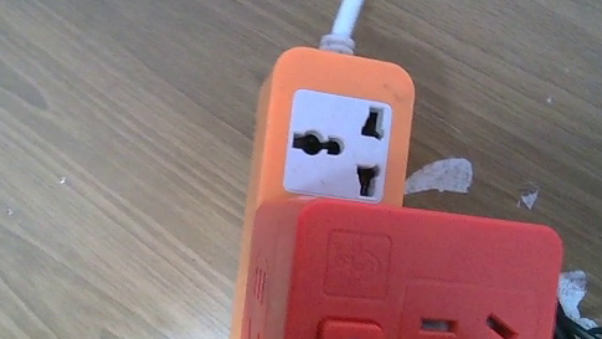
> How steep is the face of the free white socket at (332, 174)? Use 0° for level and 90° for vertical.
19°
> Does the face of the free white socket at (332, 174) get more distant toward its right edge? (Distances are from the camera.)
Yes
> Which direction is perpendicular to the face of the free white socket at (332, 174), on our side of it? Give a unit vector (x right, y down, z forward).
(0.15, -0.11, -0.98)
